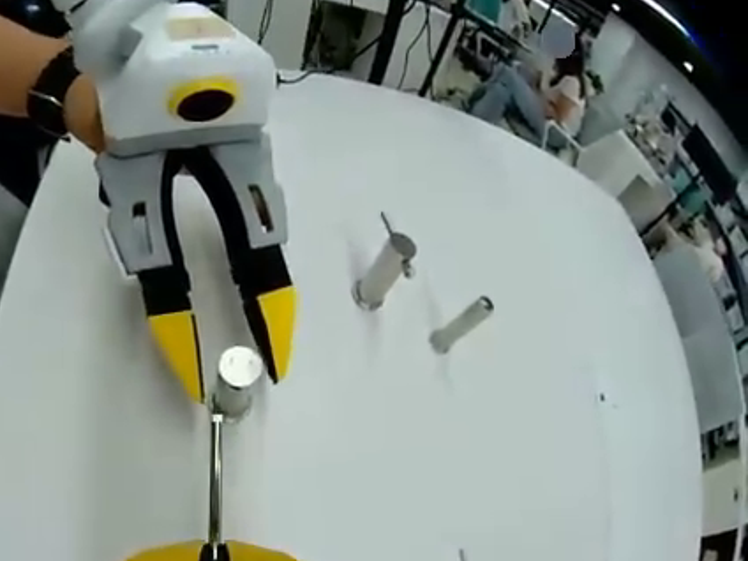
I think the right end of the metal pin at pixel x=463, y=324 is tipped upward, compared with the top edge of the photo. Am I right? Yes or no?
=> Yes.
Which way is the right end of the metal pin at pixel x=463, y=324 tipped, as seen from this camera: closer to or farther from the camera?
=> Closer.
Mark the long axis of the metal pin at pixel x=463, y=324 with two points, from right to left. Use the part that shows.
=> x=491, y=301 and x=433, y=347
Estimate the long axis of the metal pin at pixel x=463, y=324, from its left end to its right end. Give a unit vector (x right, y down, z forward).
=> x=0.40, y=-0.54, z=-0.74
